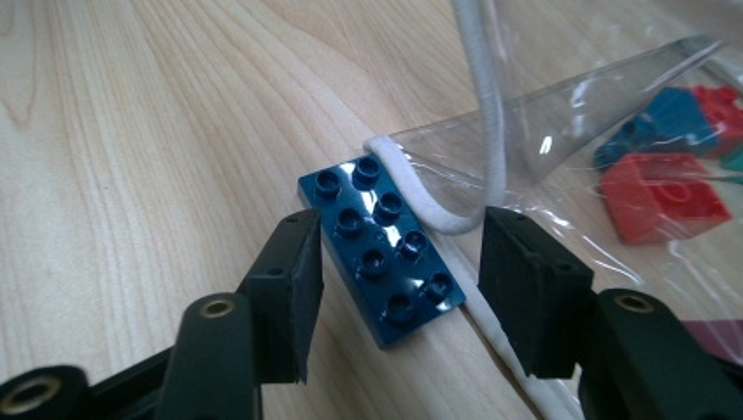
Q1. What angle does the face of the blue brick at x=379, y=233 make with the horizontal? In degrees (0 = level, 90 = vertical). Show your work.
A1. Normal (right, down, forward): x=0.16, y=-0.47, z=-0.87
Up: x=0.19, y=-0.48, z=-0.85
Result: 2°.

